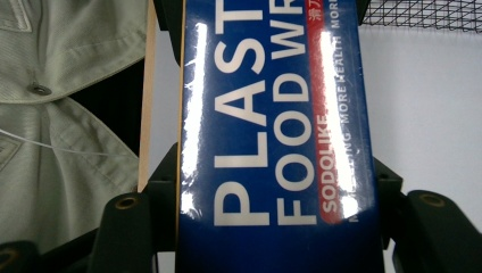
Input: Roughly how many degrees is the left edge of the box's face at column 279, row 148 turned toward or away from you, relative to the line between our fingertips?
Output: Away by 2°
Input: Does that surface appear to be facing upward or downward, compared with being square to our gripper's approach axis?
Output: Up
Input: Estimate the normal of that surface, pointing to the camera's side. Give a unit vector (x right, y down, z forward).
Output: [-0.03, -0.18, -0.98]
